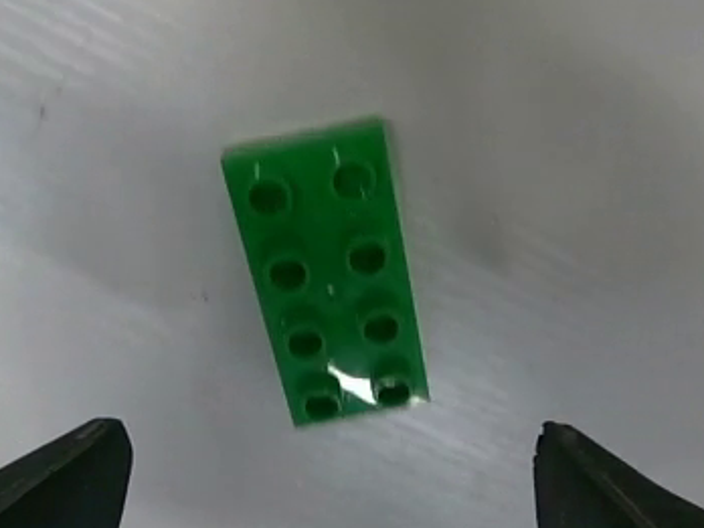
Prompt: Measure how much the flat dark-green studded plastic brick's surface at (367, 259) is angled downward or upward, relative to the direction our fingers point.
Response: up by 22 deg

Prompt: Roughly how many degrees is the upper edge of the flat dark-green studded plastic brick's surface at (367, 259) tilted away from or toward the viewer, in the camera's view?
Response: toward by 22 deg

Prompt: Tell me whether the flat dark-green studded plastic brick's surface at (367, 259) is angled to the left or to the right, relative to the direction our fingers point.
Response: right

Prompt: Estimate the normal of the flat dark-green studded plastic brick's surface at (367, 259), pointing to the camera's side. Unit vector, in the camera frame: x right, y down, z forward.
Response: (0.13, 0.37, -0.92)

